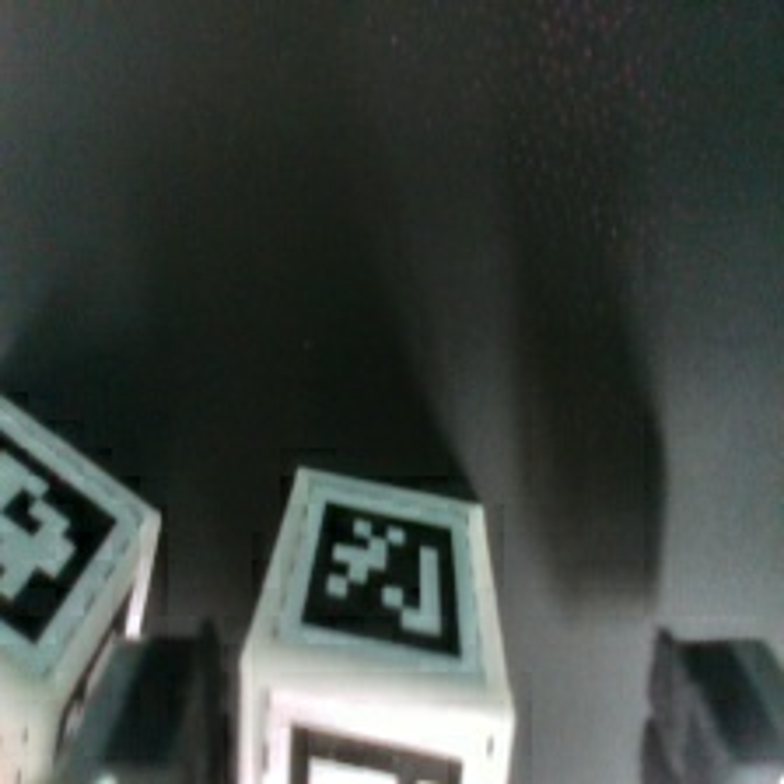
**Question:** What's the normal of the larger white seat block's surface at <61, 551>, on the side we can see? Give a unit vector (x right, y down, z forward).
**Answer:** (0.44, -0.81, -0.39)

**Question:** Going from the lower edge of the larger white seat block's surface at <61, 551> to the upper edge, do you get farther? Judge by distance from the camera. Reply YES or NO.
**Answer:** YES

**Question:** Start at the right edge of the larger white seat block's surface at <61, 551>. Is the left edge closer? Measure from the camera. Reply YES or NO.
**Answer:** YES

